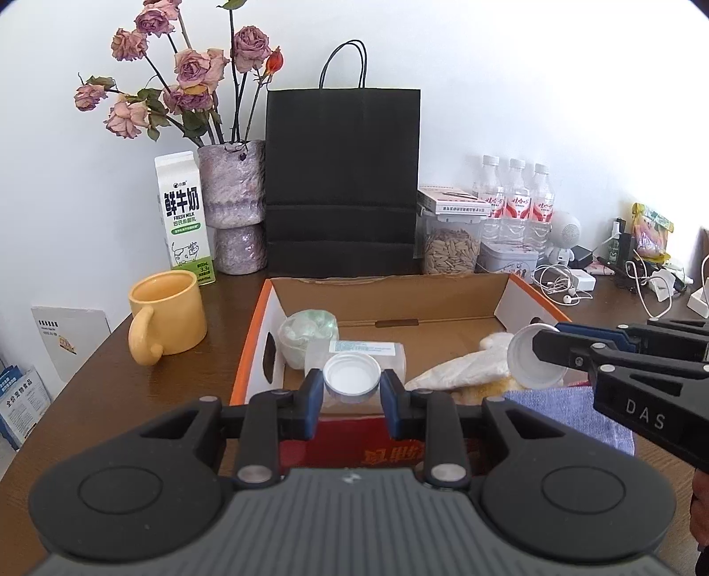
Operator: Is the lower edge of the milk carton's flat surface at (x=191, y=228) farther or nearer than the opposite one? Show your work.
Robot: Normal (right, down, forward): x=0.60, y=0.33, z=-0.73
Result: farther
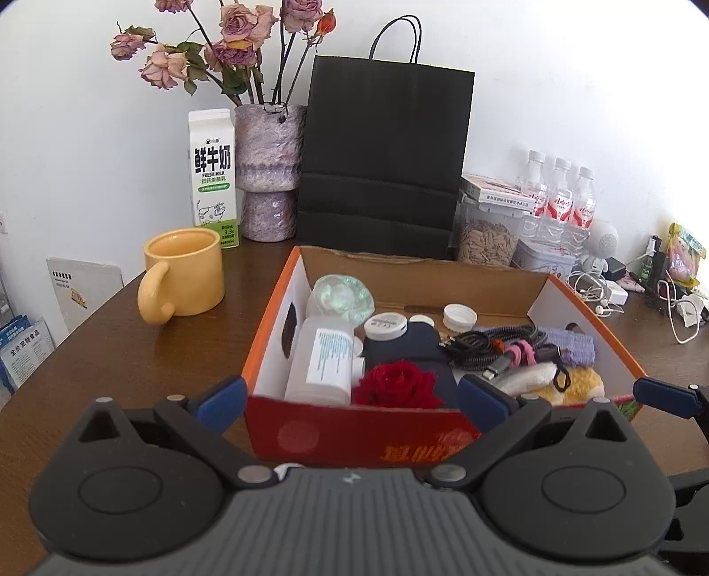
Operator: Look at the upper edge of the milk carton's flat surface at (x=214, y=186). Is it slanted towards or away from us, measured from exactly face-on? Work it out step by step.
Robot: Normal (right, down, forward): x=0.52, y=0.43, z=-0.74
Result: towards
